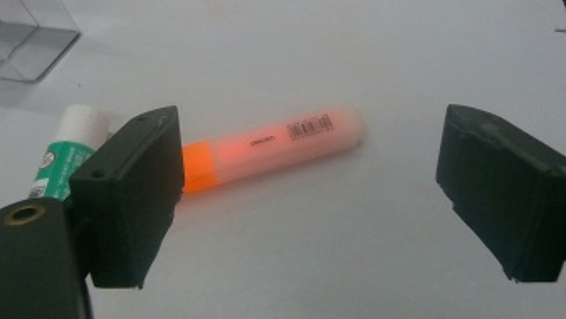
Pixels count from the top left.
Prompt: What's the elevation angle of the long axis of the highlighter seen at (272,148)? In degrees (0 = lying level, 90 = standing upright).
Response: 0 degrees.

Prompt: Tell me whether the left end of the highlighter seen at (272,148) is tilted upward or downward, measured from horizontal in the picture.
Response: Downward.

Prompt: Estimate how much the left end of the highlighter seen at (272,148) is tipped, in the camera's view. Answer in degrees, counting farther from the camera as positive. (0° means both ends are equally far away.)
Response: -4

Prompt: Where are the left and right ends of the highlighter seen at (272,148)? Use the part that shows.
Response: (180,174) and (363,122)

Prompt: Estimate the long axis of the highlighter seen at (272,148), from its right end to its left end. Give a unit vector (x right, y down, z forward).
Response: x=-0.96, y=0.28, z=-0.08

